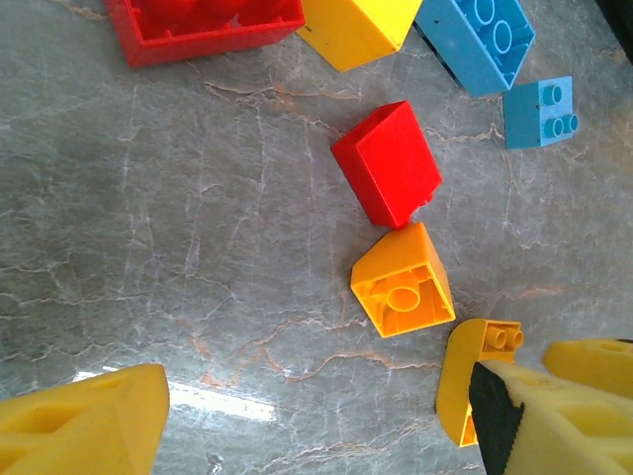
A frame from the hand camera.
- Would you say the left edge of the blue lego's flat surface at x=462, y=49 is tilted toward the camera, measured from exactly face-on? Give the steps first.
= Normal (right, down, forward): x=-0.48, y=0.86, z=-0.16
Result: Nope
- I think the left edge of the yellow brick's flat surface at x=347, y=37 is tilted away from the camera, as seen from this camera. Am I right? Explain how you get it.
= Normal (right, down, forward): x=-0.40, y=0.91, z=-0.13
Result: Yep
